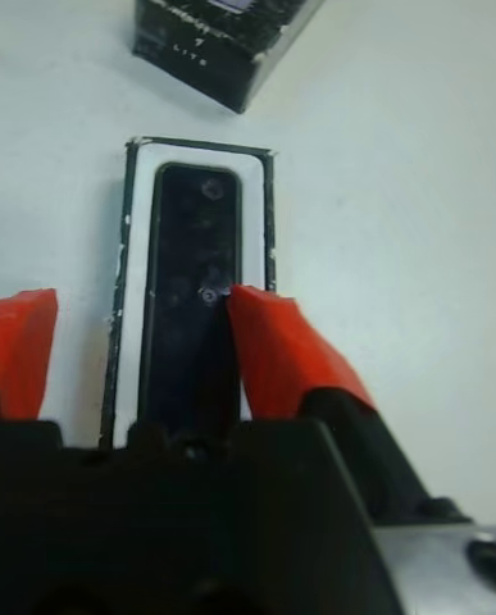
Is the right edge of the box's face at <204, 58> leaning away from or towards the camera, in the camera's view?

Towards.

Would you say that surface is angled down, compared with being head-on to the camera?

Yes.

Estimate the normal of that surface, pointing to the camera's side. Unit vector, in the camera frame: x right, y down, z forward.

(-0.48, 0.76, -0.43)

